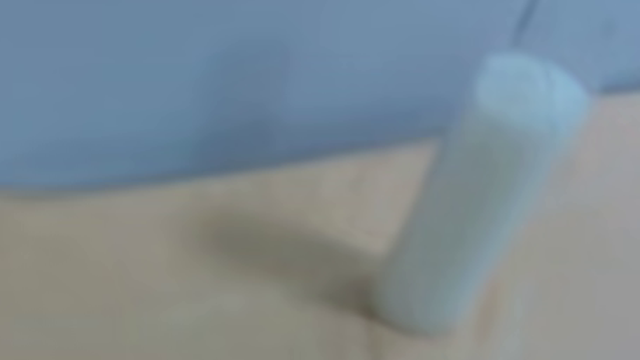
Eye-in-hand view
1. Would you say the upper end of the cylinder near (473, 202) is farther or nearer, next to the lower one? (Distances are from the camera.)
Nearer
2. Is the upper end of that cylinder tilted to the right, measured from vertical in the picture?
Yep
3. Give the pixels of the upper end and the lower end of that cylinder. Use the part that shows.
(551, 63) and (401, 329)
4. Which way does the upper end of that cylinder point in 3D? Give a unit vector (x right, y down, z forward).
x=0.24, y=-0.71, z=-0.66
